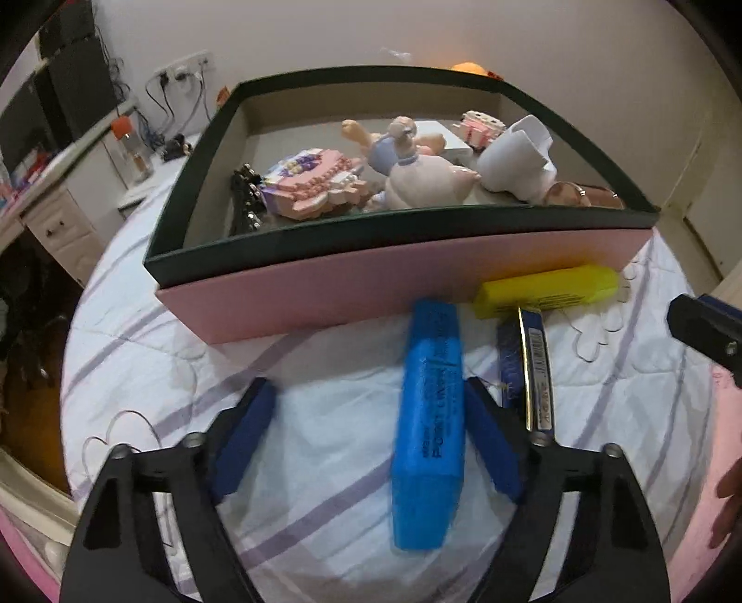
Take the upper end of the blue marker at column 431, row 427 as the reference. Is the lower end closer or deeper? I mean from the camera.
closer
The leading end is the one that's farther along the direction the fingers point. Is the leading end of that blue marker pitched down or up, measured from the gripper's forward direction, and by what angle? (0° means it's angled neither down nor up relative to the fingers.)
41 degrees up
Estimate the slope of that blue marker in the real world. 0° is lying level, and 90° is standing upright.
3 degrees
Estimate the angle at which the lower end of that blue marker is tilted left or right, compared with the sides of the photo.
3 degrees left
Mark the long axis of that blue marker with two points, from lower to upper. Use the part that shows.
column 419, row 552 and column 432, row 299
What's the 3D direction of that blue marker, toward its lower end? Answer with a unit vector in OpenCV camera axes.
[-0.10, 0.82, -0.57]
